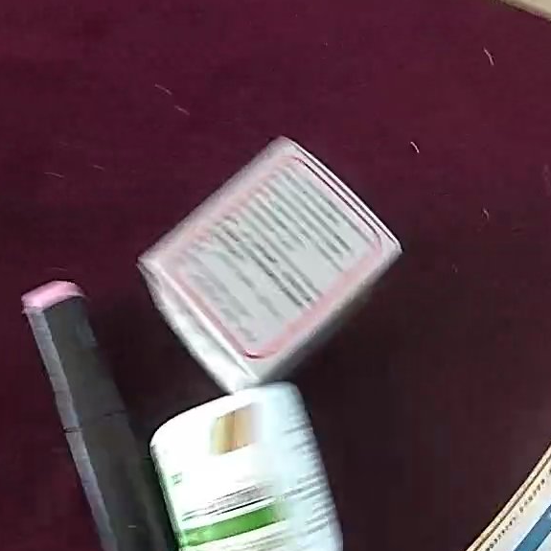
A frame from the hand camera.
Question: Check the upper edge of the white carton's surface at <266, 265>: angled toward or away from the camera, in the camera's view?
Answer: Away.

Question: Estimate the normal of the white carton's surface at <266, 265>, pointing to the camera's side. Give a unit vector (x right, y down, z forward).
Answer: x=0.08, y=-0.32, z=-0.94

